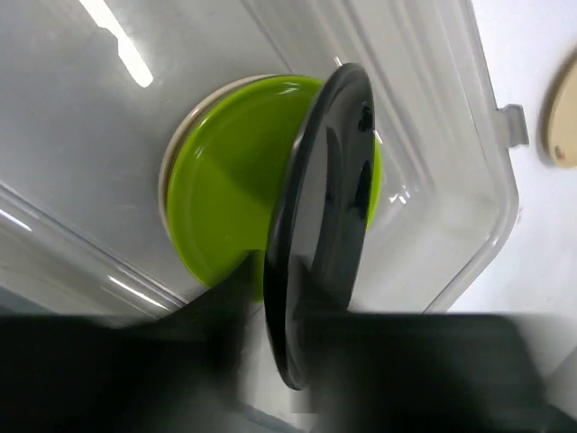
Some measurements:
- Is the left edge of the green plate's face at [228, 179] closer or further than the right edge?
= closer
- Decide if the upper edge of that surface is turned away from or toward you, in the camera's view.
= toward
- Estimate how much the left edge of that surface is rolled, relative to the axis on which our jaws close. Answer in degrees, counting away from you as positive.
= -33
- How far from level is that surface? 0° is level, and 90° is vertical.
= 6 degrees
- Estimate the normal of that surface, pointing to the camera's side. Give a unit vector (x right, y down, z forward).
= [0.54, 0.38, -0.75]
